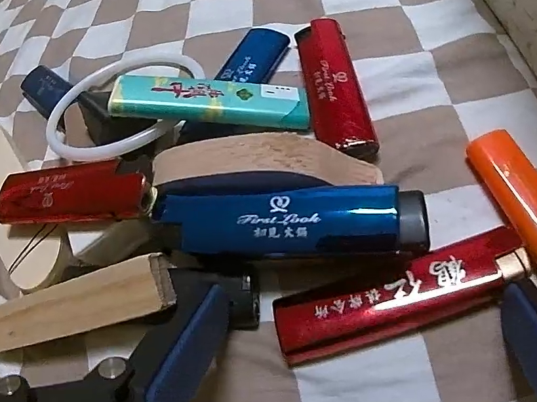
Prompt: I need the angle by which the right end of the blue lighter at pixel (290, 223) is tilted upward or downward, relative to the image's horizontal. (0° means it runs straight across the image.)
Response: Upward by 2°

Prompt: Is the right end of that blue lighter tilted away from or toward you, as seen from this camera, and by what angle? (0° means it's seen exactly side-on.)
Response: Toward me by 13°

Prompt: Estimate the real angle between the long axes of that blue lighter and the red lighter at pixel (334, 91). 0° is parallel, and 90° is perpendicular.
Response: 79°

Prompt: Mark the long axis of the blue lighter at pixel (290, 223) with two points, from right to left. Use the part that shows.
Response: (428, 216) and (153, 227)

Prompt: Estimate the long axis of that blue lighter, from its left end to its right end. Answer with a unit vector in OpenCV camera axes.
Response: [0.97, -0.05, -0.25]

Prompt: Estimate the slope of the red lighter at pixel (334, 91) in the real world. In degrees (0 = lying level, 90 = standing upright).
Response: 1°

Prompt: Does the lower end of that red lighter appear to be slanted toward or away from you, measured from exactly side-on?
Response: Toward me

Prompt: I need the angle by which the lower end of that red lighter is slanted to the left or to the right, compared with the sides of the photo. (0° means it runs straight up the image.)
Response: To the right by 15°

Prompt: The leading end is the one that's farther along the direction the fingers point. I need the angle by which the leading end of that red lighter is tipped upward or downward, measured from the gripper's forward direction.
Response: Upward by 43°

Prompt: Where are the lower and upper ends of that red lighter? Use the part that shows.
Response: (354, 164) and (314, 19)

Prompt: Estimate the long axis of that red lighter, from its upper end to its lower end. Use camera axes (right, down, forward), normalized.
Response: [0.11, 0.86, -0.51]

